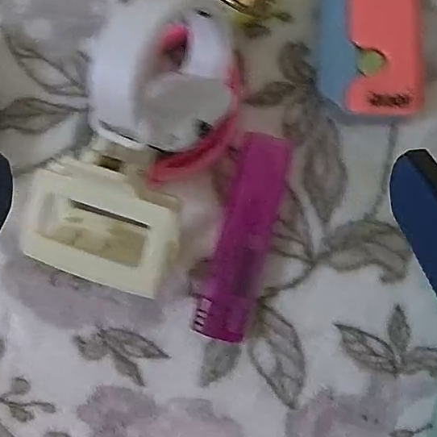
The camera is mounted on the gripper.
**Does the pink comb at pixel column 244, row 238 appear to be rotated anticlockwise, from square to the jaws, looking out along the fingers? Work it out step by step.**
Ends: upper column 271, row 136; lower column 214, row 339
Axis, lower to upper (right, down, forward): (0.26, -0.97, 0.01)
Fingers: (-0.05, -0.62, 0.78)
Result: No.

